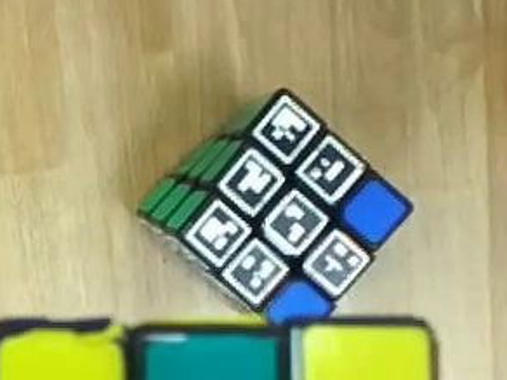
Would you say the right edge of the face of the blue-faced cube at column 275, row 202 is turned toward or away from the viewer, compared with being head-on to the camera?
Away from the viewer
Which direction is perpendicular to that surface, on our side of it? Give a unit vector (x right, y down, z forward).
(0.29, -0.01, -0.96)
